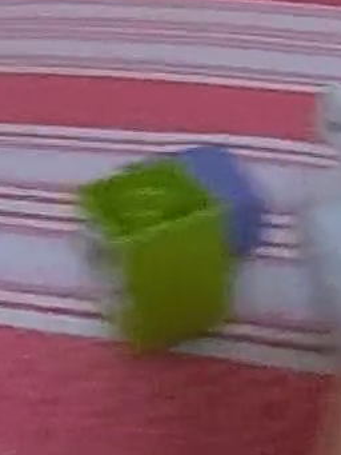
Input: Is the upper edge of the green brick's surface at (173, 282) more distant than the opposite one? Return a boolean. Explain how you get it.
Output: Normal (right, down, forward): x=0.39, y=0.45, z=-0.80
Result: false
